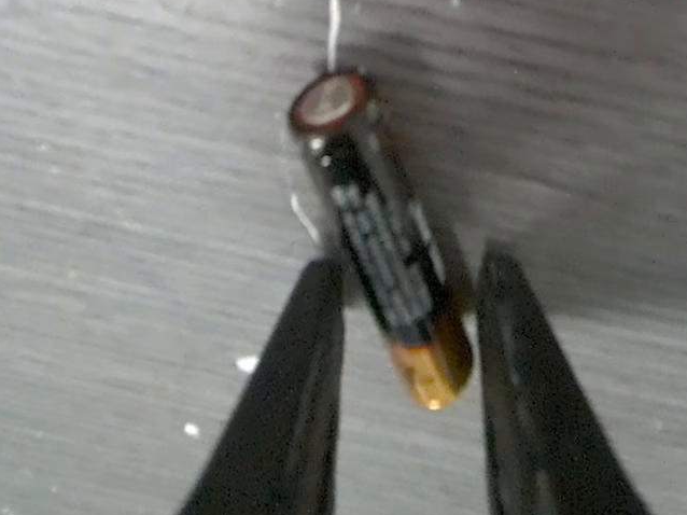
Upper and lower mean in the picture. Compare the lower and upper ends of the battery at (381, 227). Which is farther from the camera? the lower end
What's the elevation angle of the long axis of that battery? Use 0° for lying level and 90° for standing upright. 5 deg
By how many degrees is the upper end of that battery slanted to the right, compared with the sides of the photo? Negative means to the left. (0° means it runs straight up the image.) -23
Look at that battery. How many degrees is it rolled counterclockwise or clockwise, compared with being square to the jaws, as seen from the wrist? 20 deg counterclockwise
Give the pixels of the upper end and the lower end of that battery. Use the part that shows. (317, 76) and (453, 401)
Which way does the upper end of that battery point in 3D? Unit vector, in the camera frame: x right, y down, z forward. (-0.38, -0.69, -0.62)
